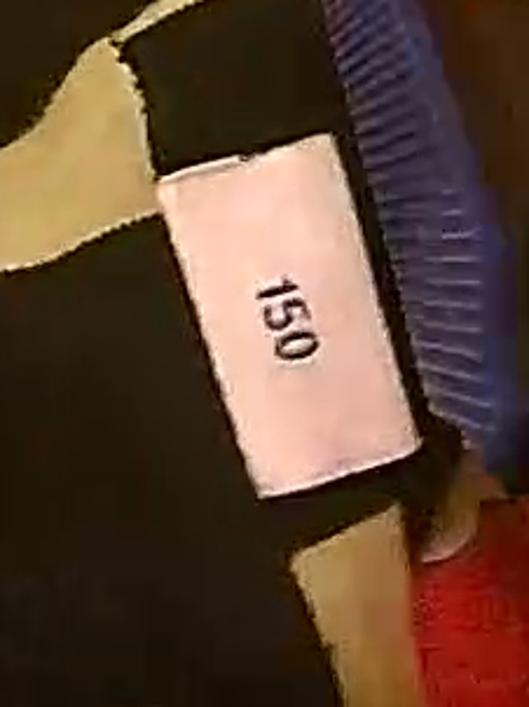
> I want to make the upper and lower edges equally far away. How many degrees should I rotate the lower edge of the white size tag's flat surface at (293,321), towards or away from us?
turn it away from us by 5 deg
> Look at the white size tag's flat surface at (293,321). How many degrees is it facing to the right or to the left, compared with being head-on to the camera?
right by 7 deg
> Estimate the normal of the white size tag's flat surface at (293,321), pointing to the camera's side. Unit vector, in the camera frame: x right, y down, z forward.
(0.10, -0.06, -0.99)
